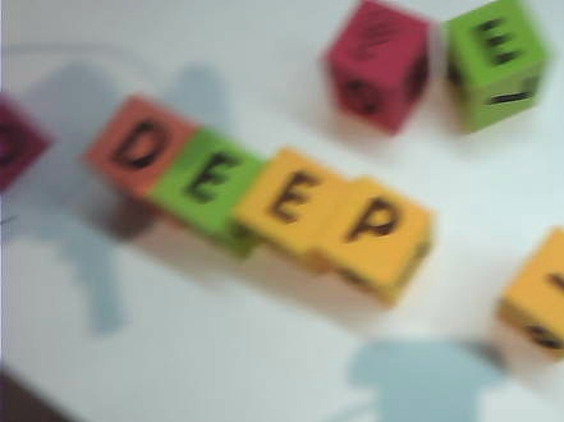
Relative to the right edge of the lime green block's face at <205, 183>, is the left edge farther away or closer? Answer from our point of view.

Farther away

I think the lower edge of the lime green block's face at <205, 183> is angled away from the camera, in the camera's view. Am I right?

No

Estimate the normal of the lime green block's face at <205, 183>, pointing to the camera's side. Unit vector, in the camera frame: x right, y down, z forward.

x=-0.26, y=-0.40, z=-0.88

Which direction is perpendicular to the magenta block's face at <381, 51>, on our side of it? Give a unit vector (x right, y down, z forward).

x=-0.27, y=-0.39, z=-0.88

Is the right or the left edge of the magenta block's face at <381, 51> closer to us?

Right

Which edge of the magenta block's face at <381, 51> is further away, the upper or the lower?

Upper

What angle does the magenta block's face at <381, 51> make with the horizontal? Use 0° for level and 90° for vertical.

1 degree

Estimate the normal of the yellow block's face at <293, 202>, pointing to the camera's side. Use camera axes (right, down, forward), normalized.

x=-0.26, y=-0.40, z=-0.88

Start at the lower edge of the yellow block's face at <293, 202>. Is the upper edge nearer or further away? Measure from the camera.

Further away

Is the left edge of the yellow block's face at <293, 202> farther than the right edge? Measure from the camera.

Yes

